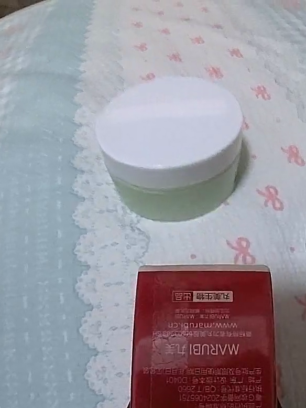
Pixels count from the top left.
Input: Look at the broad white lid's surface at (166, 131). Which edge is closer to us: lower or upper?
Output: lower
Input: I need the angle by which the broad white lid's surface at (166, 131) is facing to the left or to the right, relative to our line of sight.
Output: left by 6°
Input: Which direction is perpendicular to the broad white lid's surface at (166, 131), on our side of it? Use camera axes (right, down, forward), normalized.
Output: (-0.12, -0.54, -0.83)
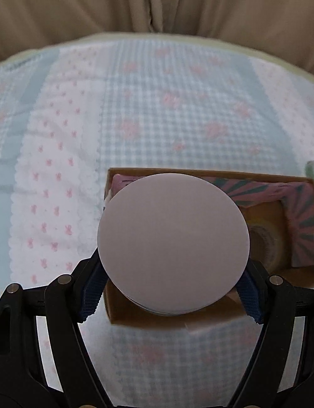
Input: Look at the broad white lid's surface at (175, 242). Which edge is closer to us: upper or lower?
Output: lower
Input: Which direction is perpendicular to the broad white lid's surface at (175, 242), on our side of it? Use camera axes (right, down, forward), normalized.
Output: (-0.06, -0.41, -0.91)
